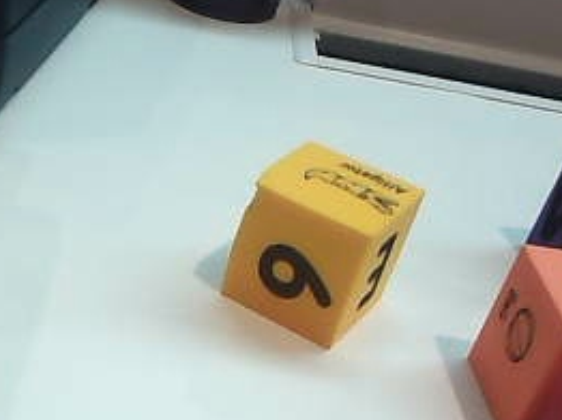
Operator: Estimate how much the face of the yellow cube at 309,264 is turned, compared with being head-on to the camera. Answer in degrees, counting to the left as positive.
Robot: 28
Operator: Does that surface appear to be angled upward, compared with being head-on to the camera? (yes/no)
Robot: no
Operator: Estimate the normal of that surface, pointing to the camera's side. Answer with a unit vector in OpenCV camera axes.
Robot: (-0.45, 0.31, -0.83)
